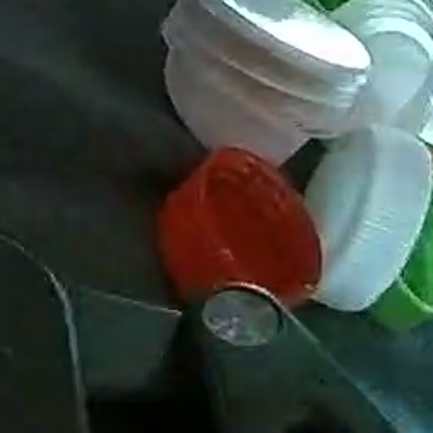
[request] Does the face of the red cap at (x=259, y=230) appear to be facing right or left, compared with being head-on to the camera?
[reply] right
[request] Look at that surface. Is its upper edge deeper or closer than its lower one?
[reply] deeper
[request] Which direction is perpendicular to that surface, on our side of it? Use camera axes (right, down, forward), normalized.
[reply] x=0.49, y=-0.43, z=-0.76
